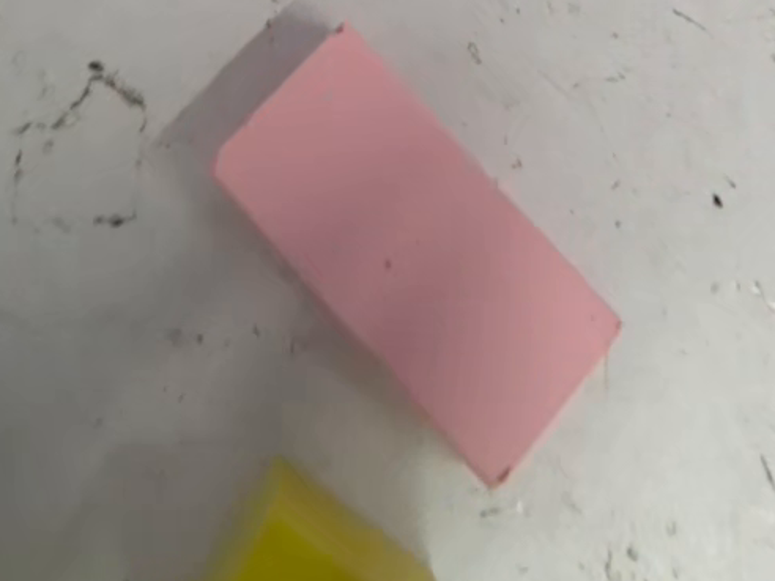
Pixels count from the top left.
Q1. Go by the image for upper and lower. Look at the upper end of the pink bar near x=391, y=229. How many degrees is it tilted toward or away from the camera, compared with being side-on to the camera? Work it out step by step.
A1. Ends: upper x=237, y=55; lower x=559, y=418
Axis, lower to upper (right, down, forward): x=-0.70, y=-0.70, z=-0.13
Result: Toward by 6°.

